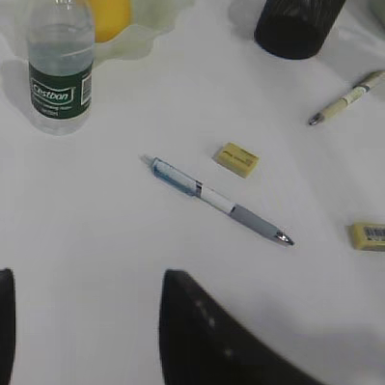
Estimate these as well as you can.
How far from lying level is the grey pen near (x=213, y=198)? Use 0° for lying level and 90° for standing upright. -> 0 deg
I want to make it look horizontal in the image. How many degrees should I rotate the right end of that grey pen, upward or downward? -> turn it 30 deg upward
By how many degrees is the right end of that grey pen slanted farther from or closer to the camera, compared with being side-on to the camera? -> 7 deg closer to the camera
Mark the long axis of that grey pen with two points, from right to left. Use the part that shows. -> (x=293, y=244) and (x=140, y=157)
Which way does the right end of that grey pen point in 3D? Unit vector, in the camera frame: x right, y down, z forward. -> x=0.85, y=0.50, z=-0.16
